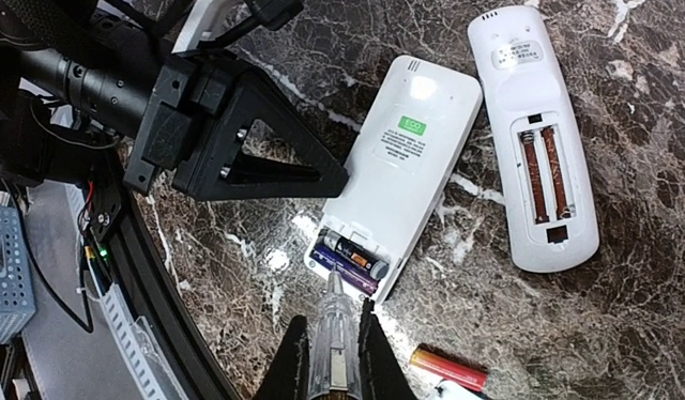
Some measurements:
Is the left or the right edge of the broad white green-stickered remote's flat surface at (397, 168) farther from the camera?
the left edge

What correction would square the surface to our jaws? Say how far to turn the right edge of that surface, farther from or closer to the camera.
turn it 27° farther from the camera

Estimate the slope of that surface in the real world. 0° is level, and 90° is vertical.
1°

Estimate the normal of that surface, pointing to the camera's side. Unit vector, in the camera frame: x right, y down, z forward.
x=-0.44, y=-0.06, z=-0.90

